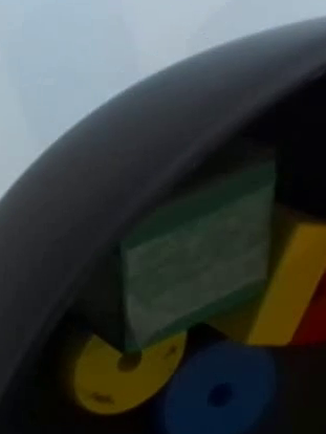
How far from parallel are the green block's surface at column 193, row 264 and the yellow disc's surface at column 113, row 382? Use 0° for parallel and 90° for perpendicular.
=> 5 deg
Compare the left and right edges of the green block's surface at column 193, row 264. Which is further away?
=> right
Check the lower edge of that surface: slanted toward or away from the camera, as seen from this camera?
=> away
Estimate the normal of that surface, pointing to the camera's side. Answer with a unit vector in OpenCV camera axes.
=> (0.65, 0.41, -0.64)
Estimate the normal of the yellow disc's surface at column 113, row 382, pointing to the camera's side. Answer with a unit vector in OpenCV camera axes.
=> (0.58, 0.43, -0.70)
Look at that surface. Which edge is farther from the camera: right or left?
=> right
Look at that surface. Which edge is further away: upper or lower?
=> lower
